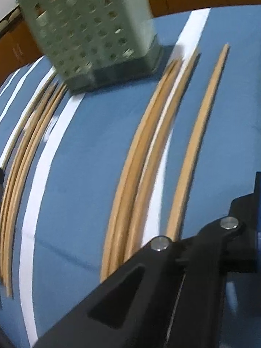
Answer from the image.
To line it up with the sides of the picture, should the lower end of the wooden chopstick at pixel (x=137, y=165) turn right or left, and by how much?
Turn it 17° right
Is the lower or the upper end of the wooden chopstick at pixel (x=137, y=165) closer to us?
Lower
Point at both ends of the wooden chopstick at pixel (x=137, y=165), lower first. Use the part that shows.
(x=115, y=275) and (x=179, y=59)
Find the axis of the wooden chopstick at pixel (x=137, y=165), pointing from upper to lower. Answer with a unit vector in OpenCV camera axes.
(-0.31, 0.89, -0.35)
